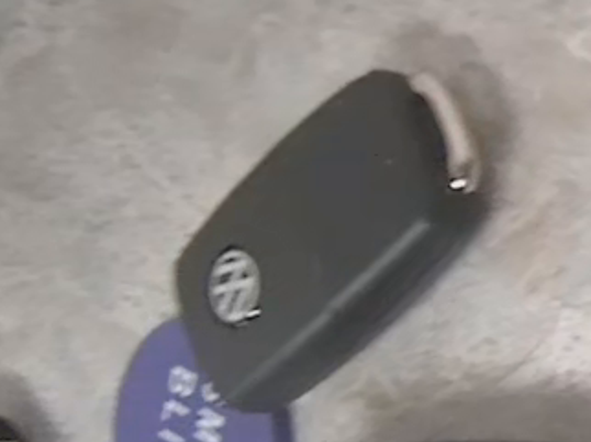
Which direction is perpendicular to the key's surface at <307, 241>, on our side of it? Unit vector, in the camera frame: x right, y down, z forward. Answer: (-0.81, -0.05, -0.59)
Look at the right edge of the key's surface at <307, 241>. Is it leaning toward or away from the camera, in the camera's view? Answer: Toward.
